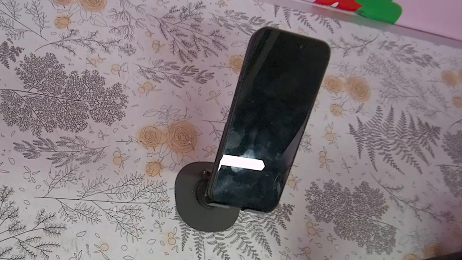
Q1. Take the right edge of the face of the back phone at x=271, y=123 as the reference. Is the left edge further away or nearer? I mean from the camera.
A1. Nearer

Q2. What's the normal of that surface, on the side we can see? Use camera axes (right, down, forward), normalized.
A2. (0.36, 0.11, -0.93)

